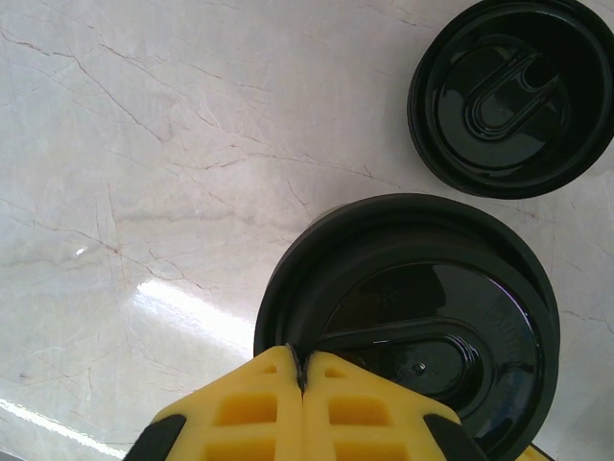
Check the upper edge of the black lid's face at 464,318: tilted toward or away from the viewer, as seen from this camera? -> toward
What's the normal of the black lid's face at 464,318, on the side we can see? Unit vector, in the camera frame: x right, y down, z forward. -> (0.06, 0.21, -0.98)
